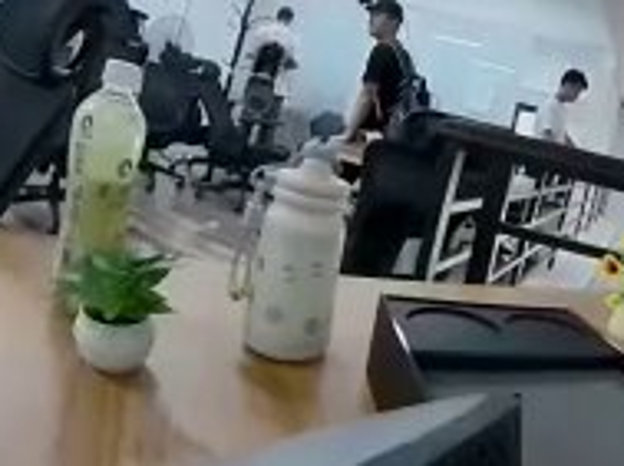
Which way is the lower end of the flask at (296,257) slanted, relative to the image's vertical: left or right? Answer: Left.
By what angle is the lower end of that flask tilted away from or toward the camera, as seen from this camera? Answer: 7 degrees away from the camera.
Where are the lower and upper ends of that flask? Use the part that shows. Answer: (283,360) and (315,157)
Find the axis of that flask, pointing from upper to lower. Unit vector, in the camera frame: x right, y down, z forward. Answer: (-0.17, 0.98, 0.07)
